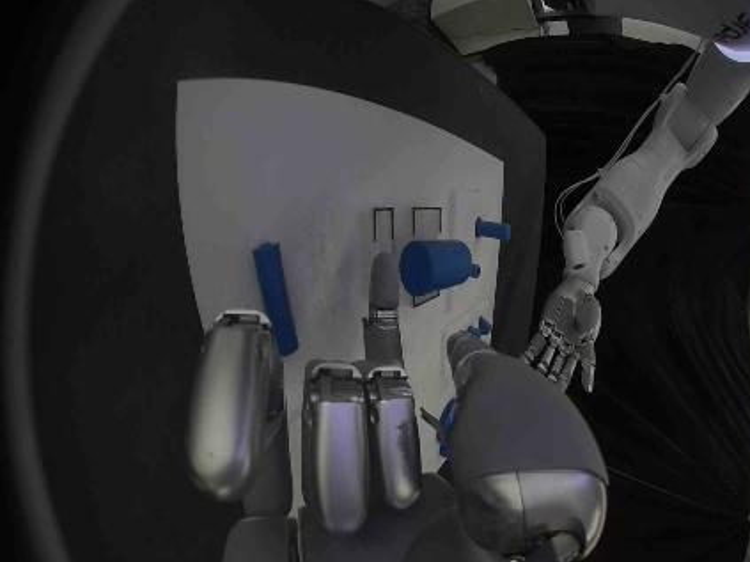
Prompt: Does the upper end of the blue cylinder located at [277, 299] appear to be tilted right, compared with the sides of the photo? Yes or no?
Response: no

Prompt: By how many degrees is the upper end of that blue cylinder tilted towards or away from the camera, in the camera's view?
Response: 16° towards

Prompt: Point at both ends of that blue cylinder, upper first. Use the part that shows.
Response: [264, 244] and [292, 353]

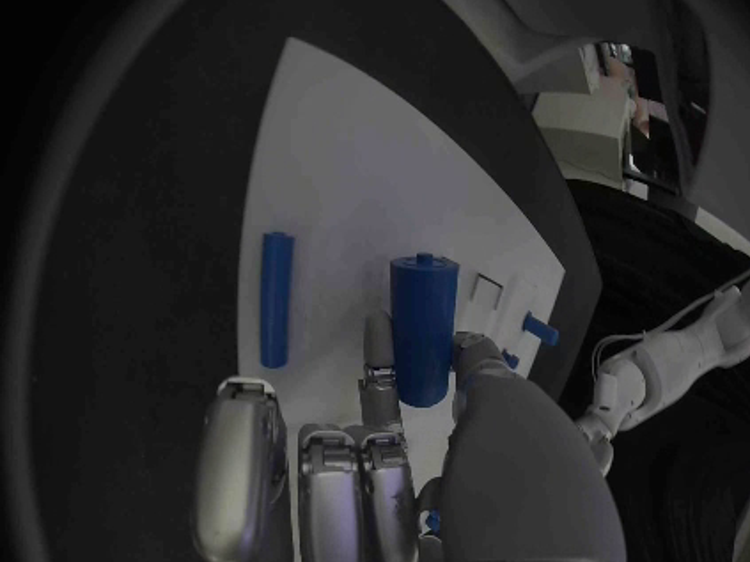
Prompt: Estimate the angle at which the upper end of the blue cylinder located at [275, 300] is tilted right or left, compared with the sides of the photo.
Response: 2° right

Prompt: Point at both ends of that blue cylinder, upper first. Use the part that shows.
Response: [279, 232] and [274, 368]

